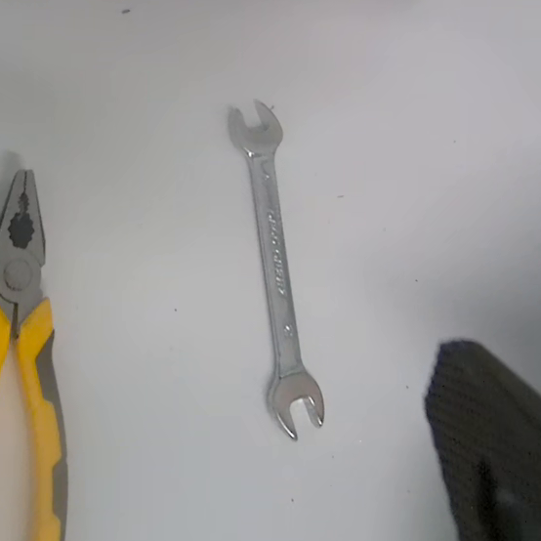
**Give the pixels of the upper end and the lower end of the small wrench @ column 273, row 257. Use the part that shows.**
column 252, row 101 and column 299, row 439

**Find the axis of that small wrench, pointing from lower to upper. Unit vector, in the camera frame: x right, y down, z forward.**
(-0.11, -0.98, 0.14)

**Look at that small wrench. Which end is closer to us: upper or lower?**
the lower end

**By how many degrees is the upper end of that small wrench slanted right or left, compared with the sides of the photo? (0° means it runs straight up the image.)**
left by 8 degrees

